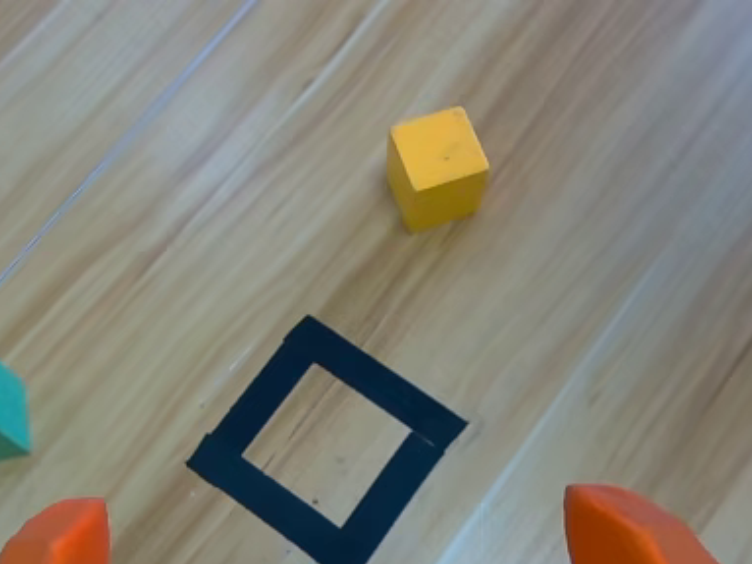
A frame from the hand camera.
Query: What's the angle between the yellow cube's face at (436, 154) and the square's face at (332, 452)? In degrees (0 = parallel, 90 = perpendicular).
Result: 1°
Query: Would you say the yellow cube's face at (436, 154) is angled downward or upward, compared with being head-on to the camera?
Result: Up
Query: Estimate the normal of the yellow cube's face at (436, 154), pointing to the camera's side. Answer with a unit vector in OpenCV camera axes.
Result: (0.00, -0.48, -0.88)
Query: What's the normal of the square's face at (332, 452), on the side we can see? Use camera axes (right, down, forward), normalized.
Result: (0.01, -0.48, -0.88)
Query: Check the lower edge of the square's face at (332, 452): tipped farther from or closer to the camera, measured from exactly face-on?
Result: Closer
